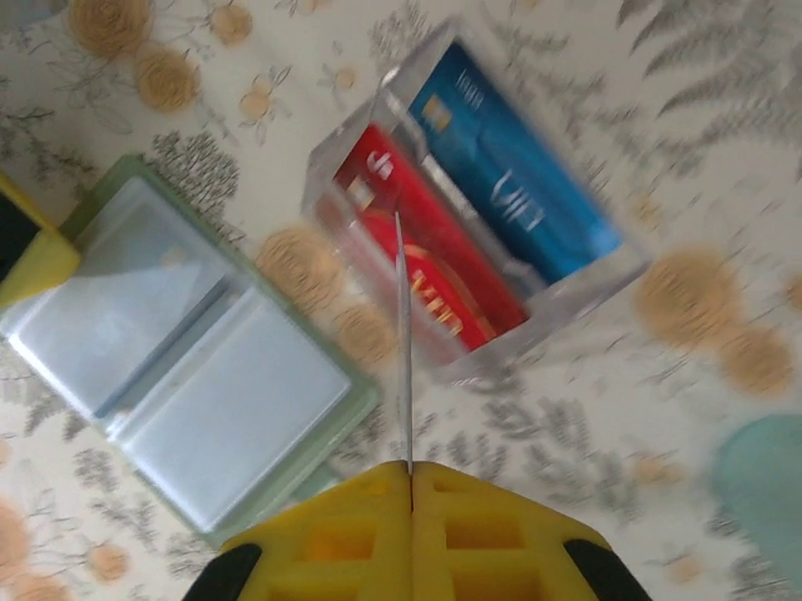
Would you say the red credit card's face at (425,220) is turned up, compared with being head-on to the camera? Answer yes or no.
no
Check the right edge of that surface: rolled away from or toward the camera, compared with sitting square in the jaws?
toward the camera
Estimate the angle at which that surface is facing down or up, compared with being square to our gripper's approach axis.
9° down
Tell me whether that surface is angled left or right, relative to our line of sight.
left
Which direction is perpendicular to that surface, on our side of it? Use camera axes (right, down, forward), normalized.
x=-0.61, y=0.46, z=-0.65
